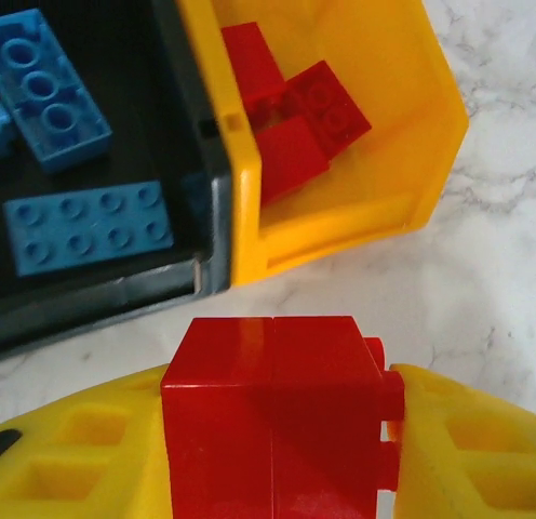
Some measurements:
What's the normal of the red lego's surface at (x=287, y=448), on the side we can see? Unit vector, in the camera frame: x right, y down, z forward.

(0.00, 0.23, -0.97)

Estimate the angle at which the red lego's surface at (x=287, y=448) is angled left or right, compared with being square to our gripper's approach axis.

right by 3 degrees

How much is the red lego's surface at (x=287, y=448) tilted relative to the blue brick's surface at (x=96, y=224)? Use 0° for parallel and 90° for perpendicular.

29 degrees

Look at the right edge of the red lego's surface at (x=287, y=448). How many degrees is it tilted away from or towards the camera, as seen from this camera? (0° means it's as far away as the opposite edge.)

away by 3 degrees

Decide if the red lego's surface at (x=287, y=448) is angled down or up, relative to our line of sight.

down

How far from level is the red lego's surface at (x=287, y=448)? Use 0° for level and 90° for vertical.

31 degrees

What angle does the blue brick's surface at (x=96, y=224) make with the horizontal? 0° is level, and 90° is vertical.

2 degrees

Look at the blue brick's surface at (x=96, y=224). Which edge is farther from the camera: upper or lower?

upper

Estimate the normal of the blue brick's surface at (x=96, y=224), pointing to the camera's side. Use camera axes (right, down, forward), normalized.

(0.32, -0.15, -0.93)

